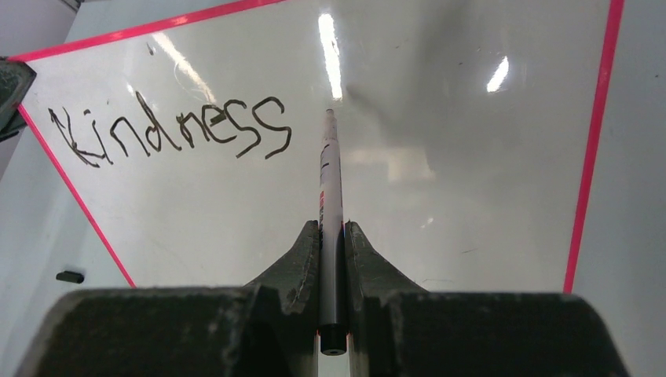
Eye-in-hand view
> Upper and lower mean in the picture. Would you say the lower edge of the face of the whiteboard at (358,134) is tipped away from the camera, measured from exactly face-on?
yes
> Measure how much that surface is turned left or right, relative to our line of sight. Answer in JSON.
{"direction": "left", "degrees": 8}
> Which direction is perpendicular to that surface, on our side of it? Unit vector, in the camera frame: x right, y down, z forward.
(-0.19, 0.48, -0.86)
